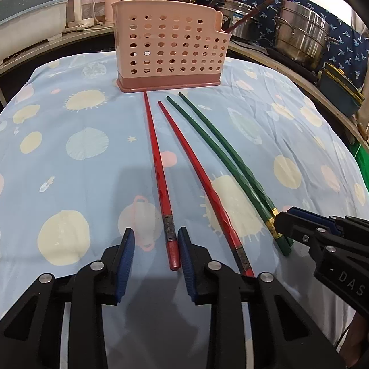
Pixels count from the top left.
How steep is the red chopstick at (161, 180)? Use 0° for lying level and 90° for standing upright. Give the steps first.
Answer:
Ends: upper (144, 91); lower (176, 270)
Axis, lower to upper (right, down, forward): [-0.21, -0.83, 0.52]
Up: [0.18, -0.55, -0.82]
Result: 1 degree.
